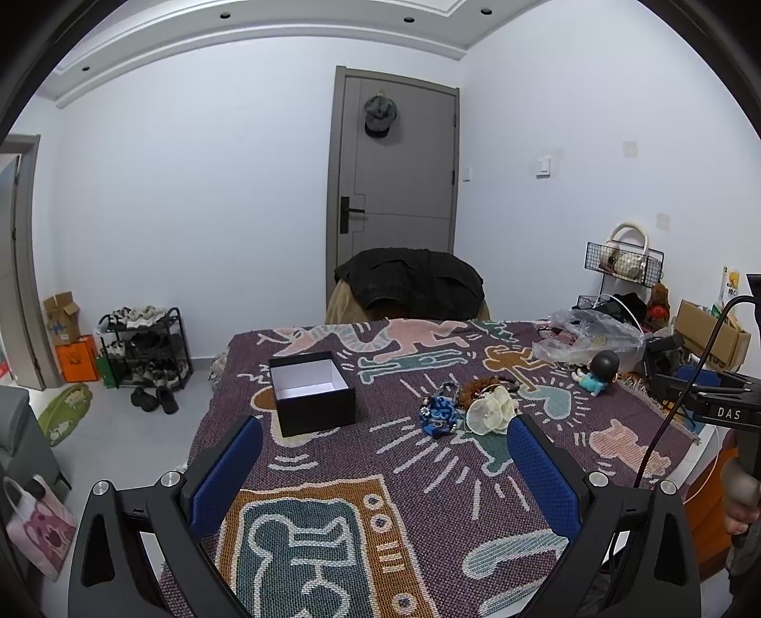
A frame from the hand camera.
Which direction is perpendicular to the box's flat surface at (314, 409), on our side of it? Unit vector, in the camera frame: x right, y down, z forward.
x=0.41, y=0.28, z=-0.87
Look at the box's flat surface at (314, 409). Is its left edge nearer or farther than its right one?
nearer
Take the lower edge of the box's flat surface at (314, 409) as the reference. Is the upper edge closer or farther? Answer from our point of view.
closer
